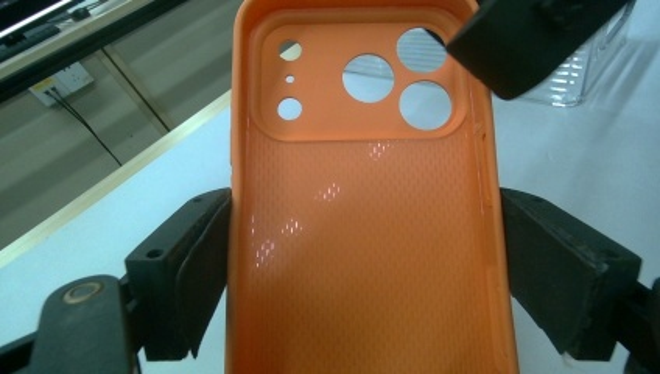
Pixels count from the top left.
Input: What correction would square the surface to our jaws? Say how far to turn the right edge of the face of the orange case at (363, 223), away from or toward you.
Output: 0 degrees.
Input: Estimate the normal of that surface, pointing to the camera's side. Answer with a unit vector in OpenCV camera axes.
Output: [0.00, -0.16, -0.99]
